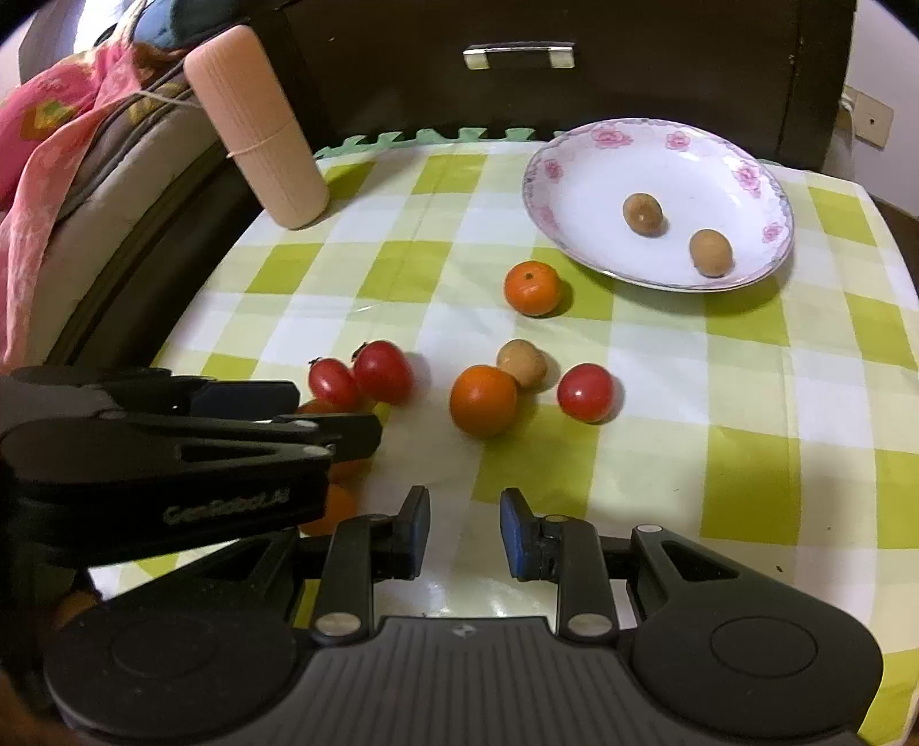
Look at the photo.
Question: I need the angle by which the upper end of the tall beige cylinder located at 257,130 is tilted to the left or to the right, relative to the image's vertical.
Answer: 29 degrees to the left

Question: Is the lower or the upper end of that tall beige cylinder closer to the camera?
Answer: the upper end

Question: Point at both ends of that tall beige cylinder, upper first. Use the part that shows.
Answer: 209,40 and 310,222

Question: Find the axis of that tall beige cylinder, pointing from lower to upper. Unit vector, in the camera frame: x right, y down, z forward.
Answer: [-0.20, -0.51, -0.84]

